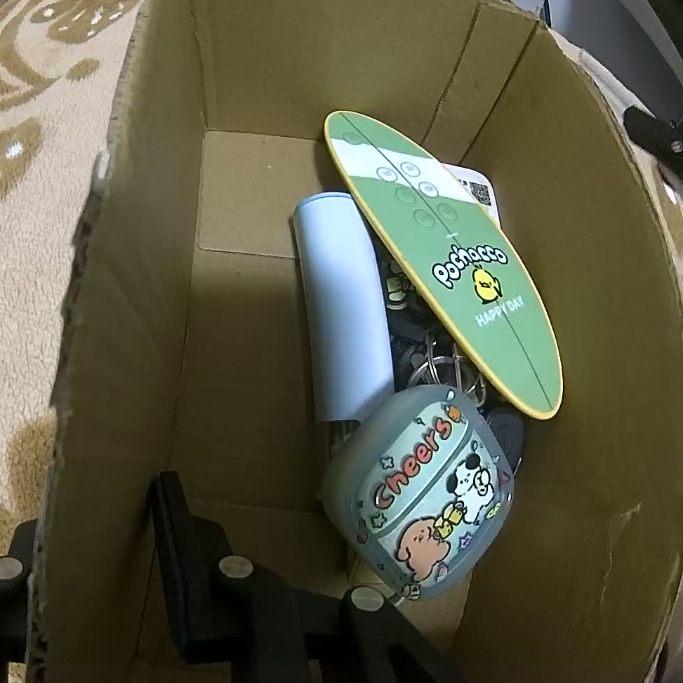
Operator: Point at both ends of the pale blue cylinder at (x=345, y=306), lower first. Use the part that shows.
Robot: (x=352, y=421) and (x=328, y=192)
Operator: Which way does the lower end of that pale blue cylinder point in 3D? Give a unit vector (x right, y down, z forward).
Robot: (0.07, 0.98, -0.19)
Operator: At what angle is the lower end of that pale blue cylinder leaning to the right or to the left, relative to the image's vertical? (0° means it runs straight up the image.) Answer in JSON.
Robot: {"direction": "right", "degrees": 6}
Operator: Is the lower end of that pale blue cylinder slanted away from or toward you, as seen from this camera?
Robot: Toward.
